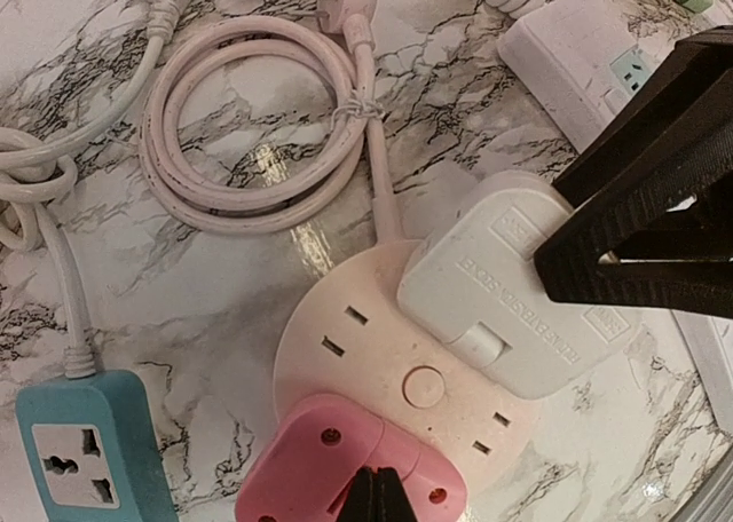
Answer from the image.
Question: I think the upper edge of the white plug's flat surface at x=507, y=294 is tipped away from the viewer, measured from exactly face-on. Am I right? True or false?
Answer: false

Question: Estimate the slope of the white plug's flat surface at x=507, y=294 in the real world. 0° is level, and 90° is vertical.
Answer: 44 degrees

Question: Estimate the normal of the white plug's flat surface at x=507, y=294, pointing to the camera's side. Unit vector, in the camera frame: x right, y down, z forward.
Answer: x=-0.29, y=0.49, z=-0.82

